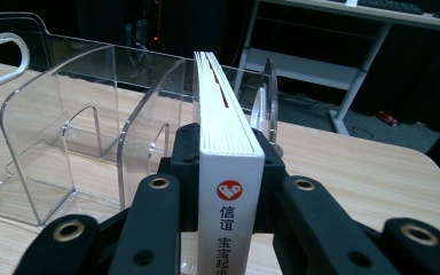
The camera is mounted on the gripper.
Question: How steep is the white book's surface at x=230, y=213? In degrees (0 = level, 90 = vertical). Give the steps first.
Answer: Normal (right, down, forward): x=0.12, y=0.41, z=-0.91
Up: x=0.16, y=-0.80, z=-0.58
Result: 78°

